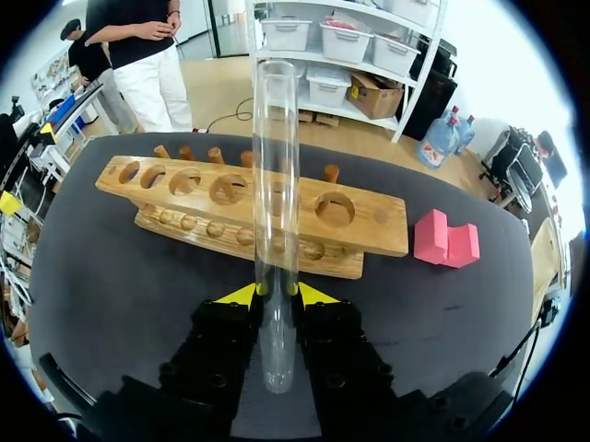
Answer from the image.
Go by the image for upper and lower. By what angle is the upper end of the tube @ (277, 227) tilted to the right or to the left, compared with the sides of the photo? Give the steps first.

Ends: upper (276, 61); lower (281, 392)
Result: To the left by 1°.

